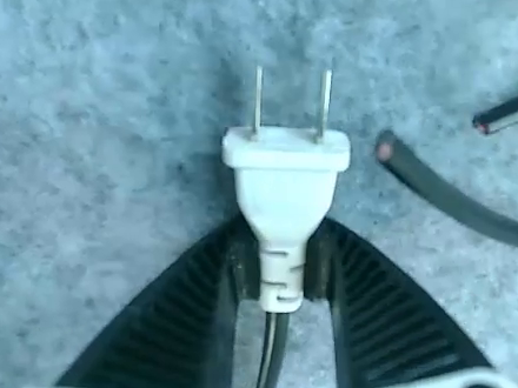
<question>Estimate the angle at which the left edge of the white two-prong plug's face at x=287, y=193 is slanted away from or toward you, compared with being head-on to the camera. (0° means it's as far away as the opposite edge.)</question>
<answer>3 degrees away</answer>
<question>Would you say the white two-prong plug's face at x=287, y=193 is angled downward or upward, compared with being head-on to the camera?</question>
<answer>down</answer>
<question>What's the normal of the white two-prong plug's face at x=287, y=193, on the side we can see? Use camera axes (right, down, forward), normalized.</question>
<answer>x=-0.09, y=0.48, z=-0.87</answer>
